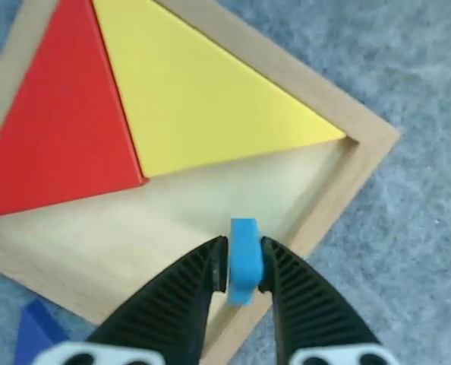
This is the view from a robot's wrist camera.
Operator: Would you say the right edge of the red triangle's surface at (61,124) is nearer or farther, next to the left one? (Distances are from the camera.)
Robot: nearer
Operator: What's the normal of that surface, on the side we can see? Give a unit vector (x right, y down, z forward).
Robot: [-0.10, 0.23, -0.97]
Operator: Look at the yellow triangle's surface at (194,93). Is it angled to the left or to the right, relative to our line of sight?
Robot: left
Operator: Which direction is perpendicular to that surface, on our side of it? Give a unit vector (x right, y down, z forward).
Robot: [-0.08, 0.22, -0.97]
